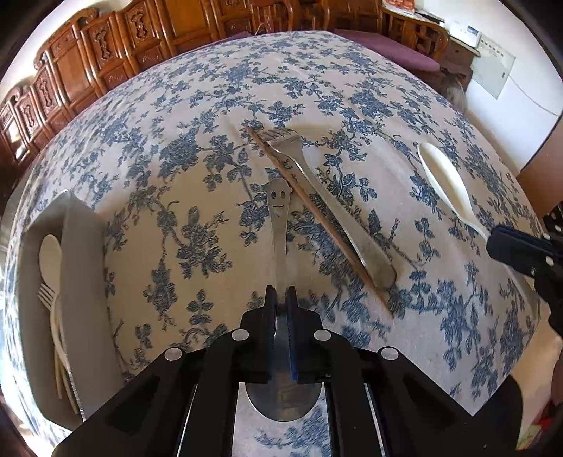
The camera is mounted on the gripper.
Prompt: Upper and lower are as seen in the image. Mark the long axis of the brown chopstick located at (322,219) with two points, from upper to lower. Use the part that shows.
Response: (245,126) and (391,317)

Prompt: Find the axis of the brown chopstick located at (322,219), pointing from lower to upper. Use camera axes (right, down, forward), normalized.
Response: [-0.51, -0.76, 0.41]

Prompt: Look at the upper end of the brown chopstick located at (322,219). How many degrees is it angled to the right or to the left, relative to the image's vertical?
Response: 38 degrees to the left

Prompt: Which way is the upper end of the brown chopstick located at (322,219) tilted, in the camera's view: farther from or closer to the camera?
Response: farther from the camera

